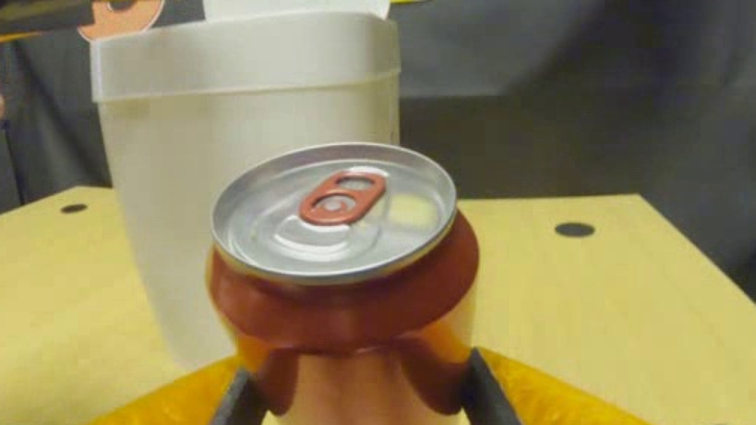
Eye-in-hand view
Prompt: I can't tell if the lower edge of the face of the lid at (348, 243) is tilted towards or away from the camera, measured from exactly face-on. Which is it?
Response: Towards the camera

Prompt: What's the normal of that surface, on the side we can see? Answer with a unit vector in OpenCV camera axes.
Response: (-0.07, -0.75, -0.66)

